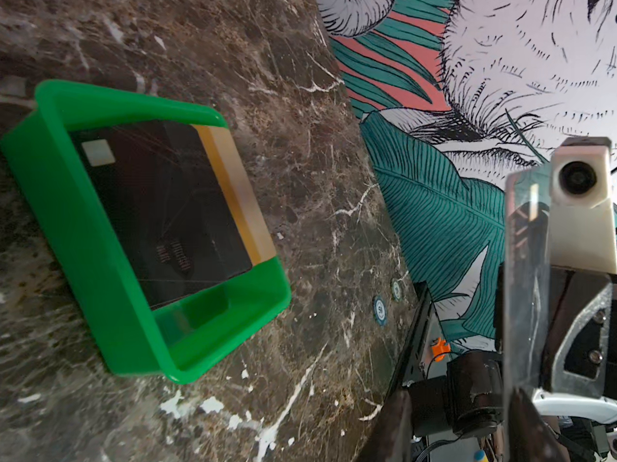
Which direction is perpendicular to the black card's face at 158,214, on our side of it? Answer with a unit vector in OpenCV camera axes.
x=0.18, y=0.01, z=-0.98
